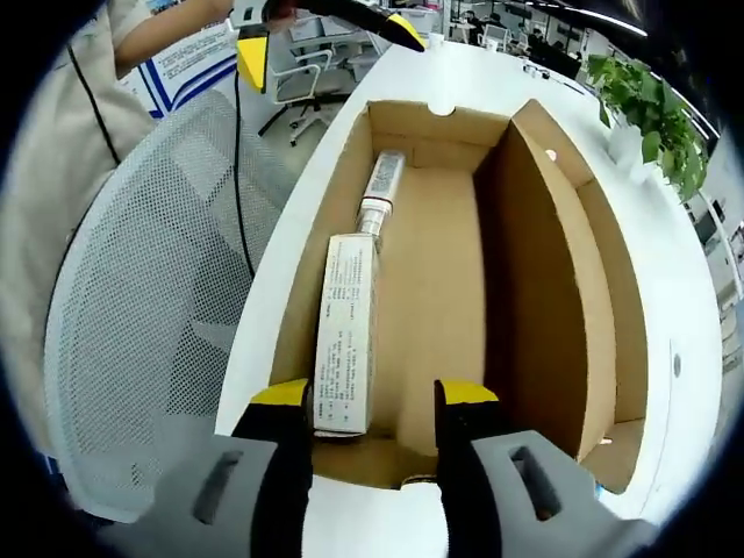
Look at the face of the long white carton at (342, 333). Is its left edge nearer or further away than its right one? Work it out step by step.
Normal (right, down, forward): (-0.07, -0.43, -0.90)
Result: further away
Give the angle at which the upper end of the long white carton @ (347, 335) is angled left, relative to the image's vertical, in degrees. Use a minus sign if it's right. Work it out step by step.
Ends: upper (352, 233); lower (344, 437)
Result: -2
